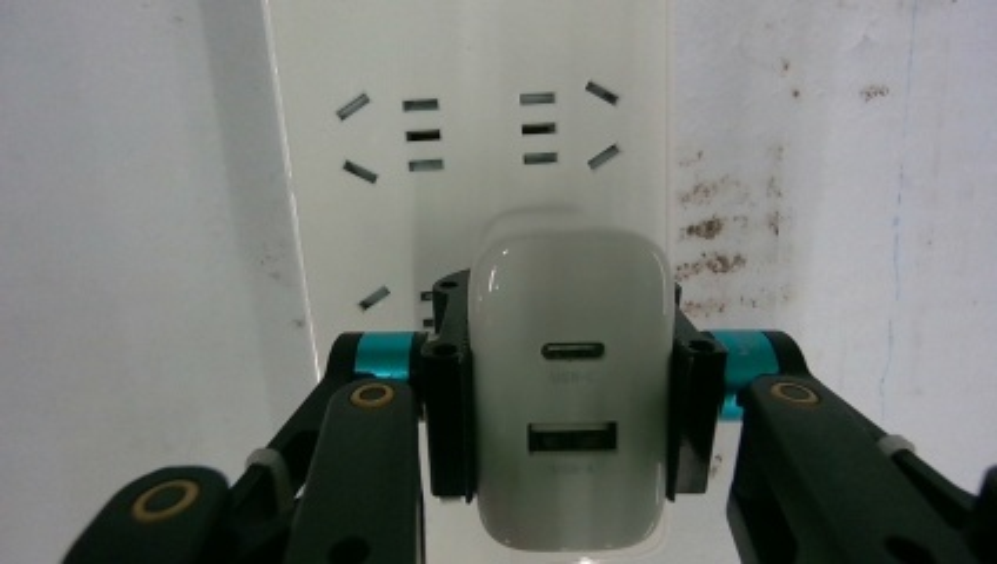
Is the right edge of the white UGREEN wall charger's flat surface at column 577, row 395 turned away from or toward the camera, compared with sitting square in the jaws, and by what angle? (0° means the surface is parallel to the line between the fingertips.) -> 1° away.
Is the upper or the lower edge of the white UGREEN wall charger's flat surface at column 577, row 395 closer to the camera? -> Upper.
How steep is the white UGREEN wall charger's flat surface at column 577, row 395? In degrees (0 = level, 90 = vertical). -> 3°.
